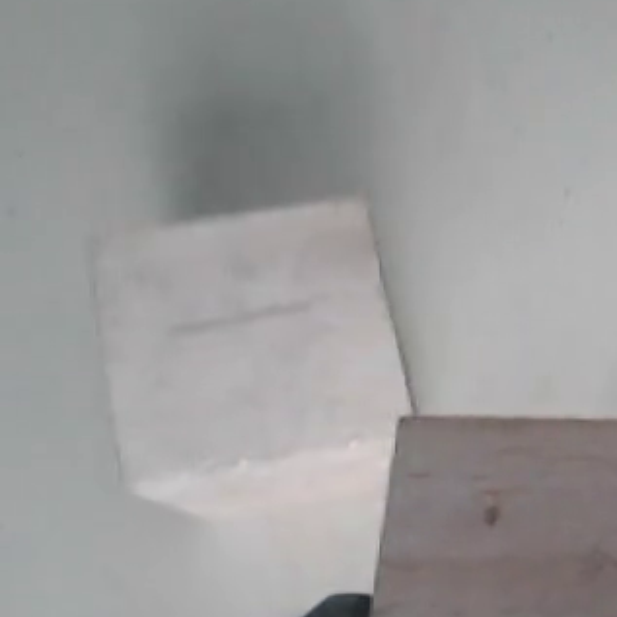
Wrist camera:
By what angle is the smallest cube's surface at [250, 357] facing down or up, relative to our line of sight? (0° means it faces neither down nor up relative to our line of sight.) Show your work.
Normal (right, down, forward): (-0.16, -0.37, -0.92)
Result: up by 19 deg
